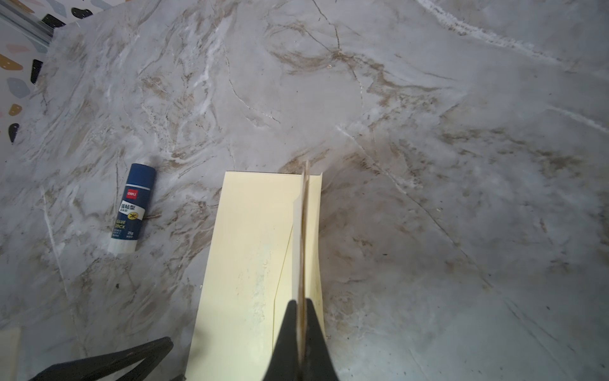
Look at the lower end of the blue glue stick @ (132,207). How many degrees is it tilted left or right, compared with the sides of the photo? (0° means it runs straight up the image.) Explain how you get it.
Ends: lower (119,254); upper (144,165)
Result: 16 degrees left
